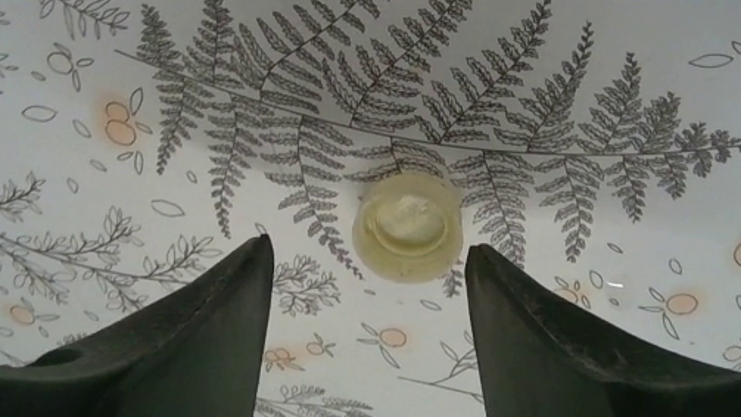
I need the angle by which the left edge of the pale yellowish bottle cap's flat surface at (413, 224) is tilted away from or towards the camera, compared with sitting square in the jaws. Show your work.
Normal (right, down, forward): x=-0.15, y=0.52, z=-0.84
Line between the fingertips: x=1.00, y=0.01, z=-0.01
Result: away from the camera by 8°
